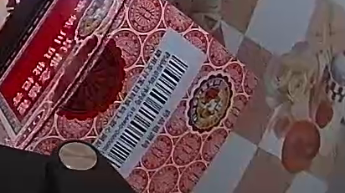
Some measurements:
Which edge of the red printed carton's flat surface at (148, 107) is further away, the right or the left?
Right
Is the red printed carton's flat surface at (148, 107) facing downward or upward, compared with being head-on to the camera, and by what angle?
16° down
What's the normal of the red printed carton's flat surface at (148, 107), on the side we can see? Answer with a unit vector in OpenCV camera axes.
x=0.46, y=0.22, z=-0.86
